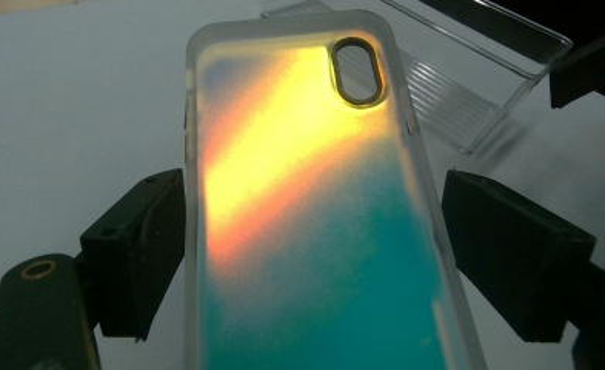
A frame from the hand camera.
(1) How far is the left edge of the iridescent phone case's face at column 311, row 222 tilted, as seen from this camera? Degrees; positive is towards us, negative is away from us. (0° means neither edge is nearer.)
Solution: 4
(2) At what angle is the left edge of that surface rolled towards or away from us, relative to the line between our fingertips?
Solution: 2° away
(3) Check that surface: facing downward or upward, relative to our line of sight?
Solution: up
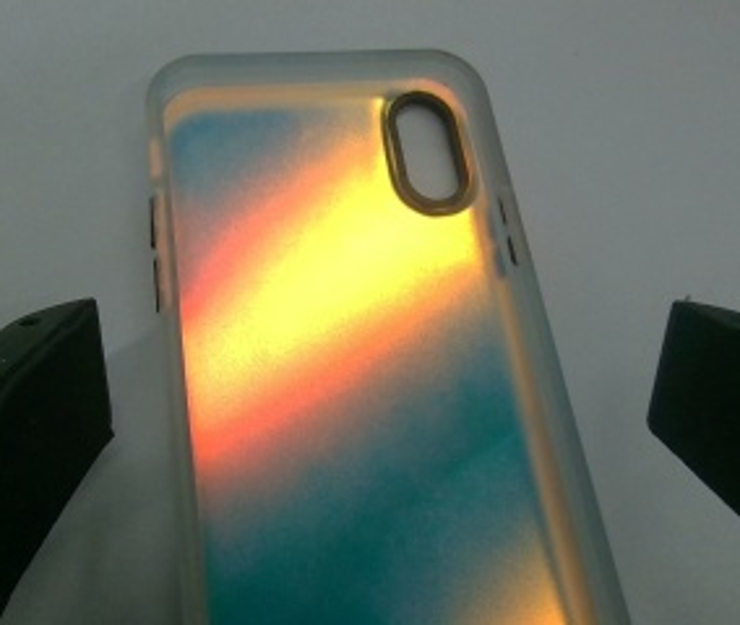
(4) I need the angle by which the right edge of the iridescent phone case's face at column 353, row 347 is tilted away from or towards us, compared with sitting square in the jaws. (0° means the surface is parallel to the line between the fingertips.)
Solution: 8° away
